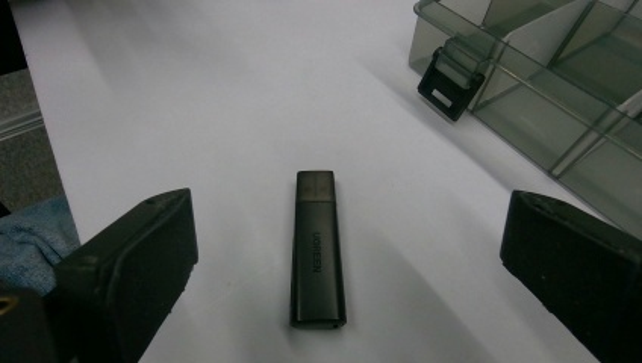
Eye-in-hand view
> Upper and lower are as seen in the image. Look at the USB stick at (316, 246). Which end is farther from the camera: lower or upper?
upper
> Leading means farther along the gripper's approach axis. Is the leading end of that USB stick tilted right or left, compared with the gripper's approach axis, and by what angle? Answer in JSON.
{"direction": "left", "degrees": 3}
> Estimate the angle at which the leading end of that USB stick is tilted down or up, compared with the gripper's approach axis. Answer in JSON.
{"direction": "up", "degrees": 36}
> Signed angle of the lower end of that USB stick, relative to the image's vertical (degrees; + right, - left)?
2
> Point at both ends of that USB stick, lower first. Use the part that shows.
(320, 328) and (313, 171)
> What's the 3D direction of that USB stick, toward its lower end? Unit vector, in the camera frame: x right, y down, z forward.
x=0.05, y=0.81, z=-0.59
